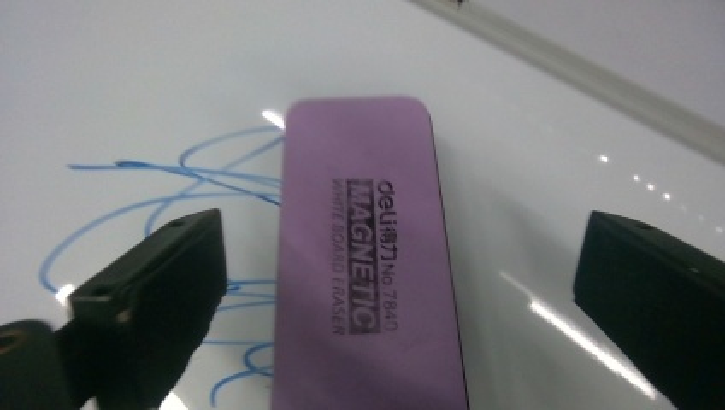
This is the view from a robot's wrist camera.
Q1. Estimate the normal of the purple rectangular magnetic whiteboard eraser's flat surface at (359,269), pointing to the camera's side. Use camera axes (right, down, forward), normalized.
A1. [-0.01, -0.38, -0.92]

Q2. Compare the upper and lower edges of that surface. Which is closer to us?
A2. lower

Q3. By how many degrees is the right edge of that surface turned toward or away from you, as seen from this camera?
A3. toward by 1 degree

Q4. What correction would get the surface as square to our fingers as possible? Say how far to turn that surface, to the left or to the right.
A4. turn it right by 2 degrees

